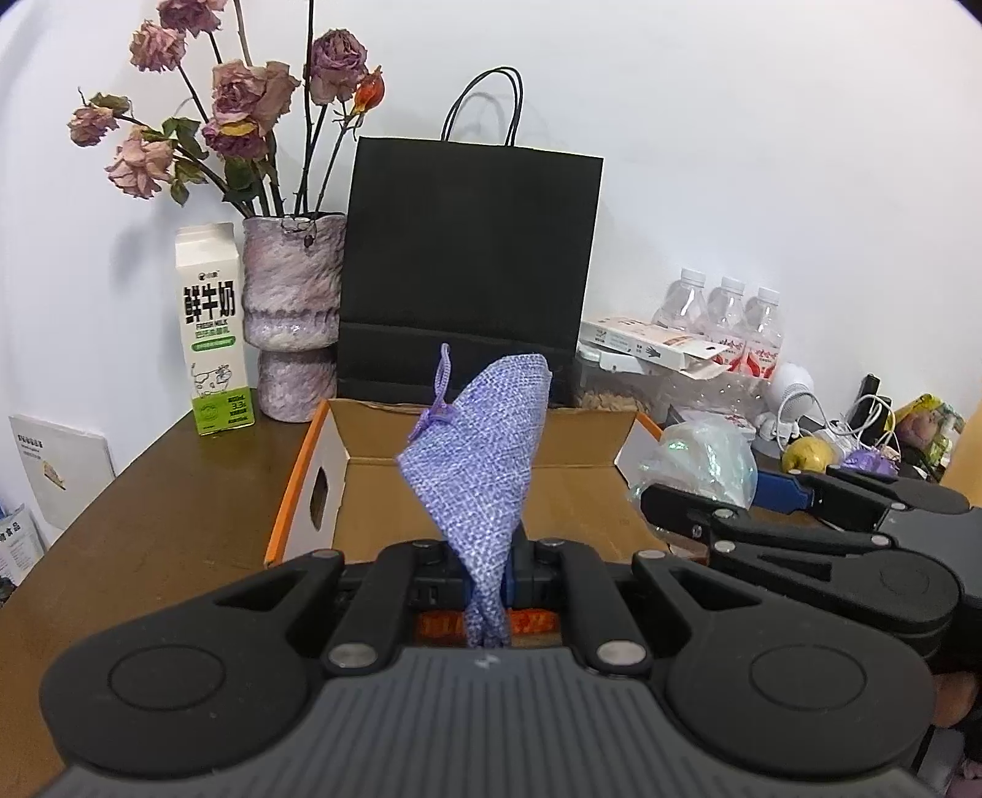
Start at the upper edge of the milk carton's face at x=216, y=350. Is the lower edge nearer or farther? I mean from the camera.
Farther

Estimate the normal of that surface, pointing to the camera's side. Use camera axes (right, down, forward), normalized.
x=0.60, y=0.36, z=-0.71

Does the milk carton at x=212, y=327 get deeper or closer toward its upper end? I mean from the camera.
Closer

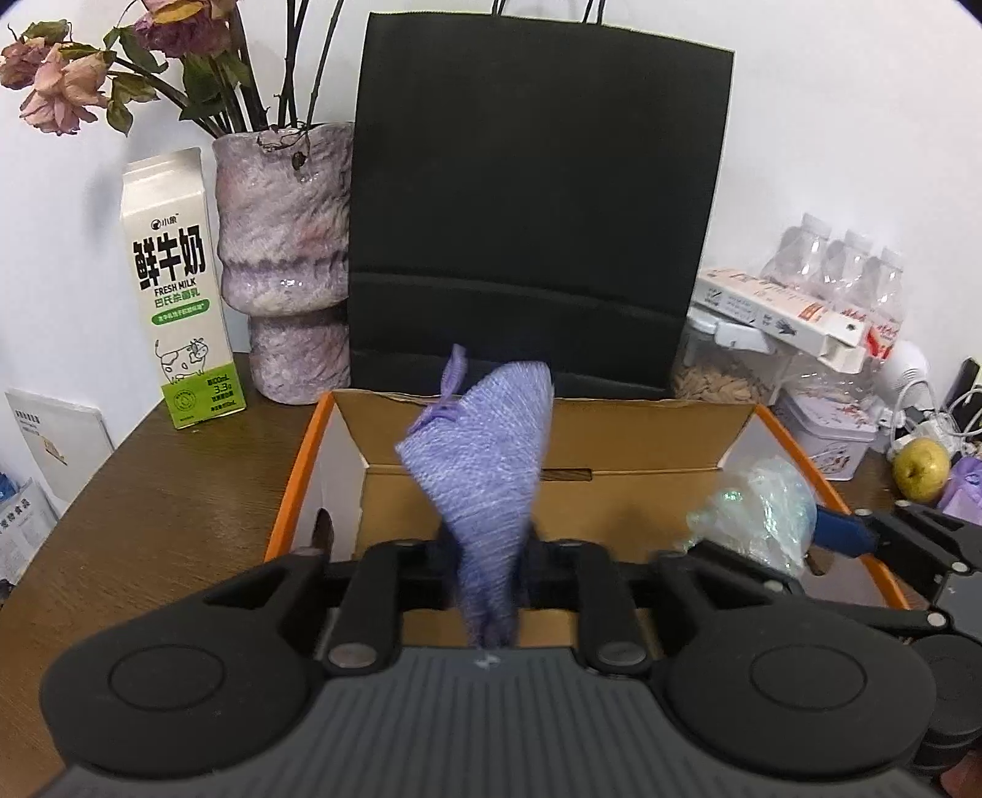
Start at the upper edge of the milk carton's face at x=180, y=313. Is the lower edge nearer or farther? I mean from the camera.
Farther

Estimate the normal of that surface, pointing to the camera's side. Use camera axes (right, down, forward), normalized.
x=0.56, y=0.48, z=-0.68

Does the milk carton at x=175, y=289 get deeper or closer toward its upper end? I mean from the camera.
Closer

